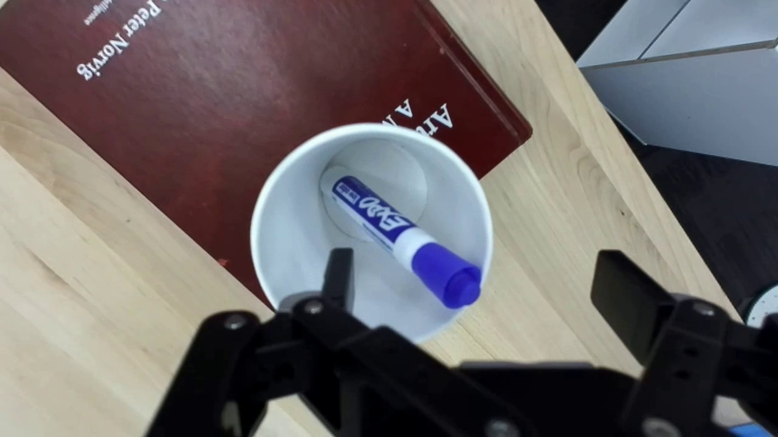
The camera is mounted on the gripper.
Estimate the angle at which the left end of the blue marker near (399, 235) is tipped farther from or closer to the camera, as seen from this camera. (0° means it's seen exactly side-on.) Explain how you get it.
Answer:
Ends: left (325, 171); right (475, 301)
Axis, right to left (right, down, forward): (-0.49, -0.41, 0.77)
Result: 51 degrees farther from the camera
